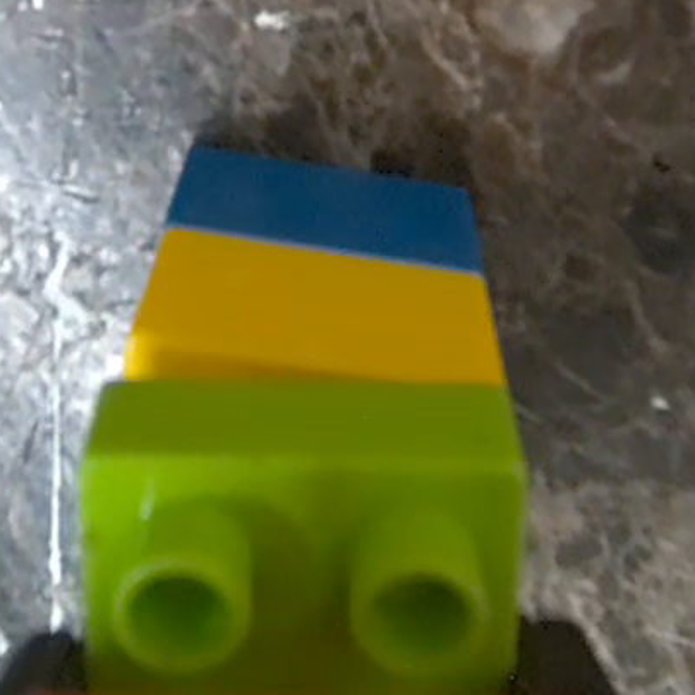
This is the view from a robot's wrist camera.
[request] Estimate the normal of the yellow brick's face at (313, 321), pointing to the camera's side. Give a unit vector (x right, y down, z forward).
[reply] x=0.13, y=-0.82, z=-0.55
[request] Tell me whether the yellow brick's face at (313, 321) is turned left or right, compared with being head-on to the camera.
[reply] Right
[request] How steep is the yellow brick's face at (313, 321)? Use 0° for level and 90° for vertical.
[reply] 88 degrees
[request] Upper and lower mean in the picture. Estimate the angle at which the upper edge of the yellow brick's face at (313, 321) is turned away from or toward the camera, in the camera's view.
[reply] Away from the camera by 57 degrees
